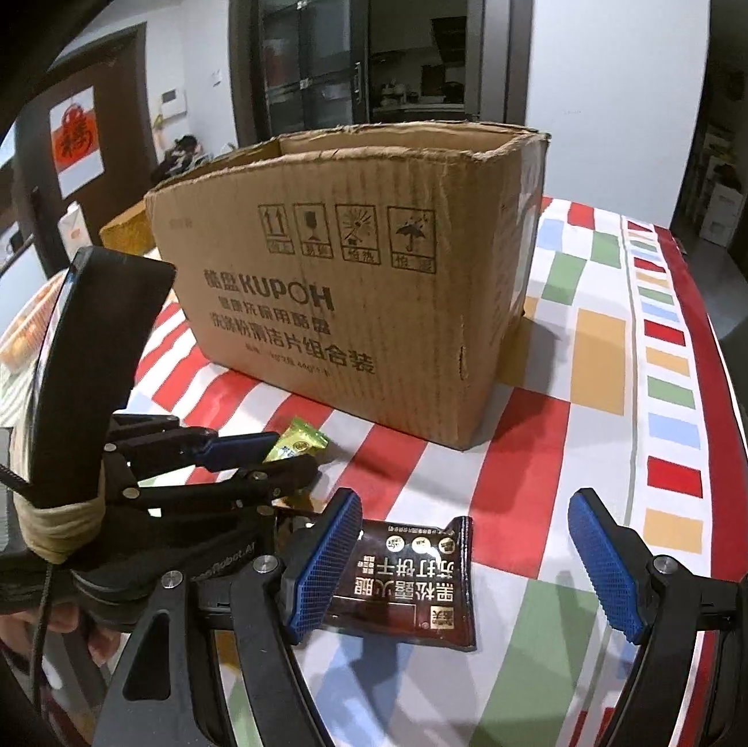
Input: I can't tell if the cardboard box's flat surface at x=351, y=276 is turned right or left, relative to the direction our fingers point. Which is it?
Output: Left.
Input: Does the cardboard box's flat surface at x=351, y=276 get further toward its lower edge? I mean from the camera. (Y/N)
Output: Y
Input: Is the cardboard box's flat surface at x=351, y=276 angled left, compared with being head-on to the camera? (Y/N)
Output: Y
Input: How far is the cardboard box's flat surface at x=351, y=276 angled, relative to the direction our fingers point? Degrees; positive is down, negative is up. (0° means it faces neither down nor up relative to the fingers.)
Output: 34
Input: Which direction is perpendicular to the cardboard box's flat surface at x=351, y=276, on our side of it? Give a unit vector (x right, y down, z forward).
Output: (-0.49, 0.67, -0.56)
